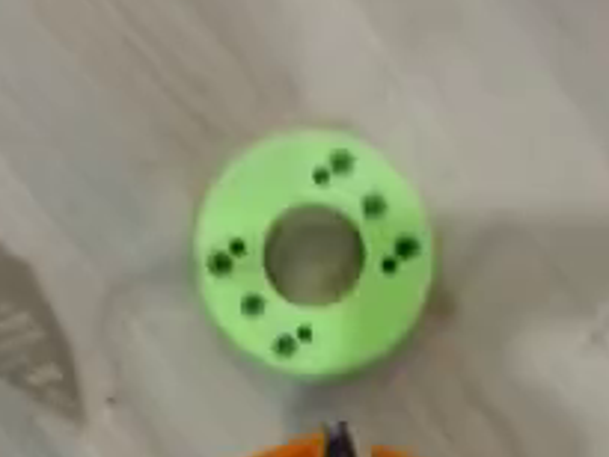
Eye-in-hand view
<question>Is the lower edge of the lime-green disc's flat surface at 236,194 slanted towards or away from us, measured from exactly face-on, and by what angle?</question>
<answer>0 degrees</answer>
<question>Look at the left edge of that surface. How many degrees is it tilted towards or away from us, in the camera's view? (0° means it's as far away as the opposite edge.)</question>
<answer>Away by 5 degrees</answer>
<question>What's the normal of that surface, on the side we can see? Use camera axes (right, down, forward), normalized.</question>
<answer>[-0.03, 0.03, -1.00]</answer>
